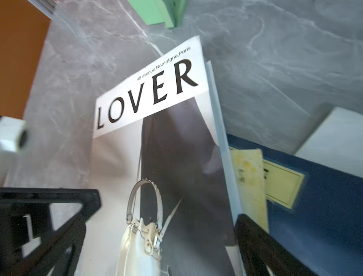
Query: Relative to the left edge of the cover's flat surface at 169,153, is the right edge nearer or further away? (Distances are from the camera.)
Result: Nearer
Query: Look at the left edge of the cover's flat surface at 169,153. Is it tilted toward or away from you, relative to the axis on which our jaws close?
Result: Away
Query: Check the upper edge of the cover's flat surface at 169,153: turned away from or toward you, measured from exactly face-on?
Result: Away
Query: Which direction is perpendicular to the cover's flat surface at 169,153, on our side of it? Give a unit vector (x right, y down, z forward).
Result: (-0.47, -0.22, -0.86)
